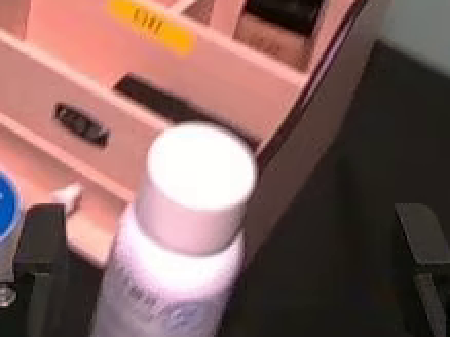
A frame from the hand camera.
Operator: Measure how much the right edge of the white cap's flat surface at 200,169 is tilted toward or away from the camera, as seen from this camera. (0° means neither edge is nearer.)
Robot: 11 deg away
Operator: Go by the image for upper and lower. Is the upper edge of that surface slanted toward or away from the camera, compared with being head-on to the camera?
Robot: away
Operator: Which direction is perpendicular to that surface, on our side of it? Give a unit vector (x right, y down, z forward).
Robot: [0.19, -0.54, -0.82]
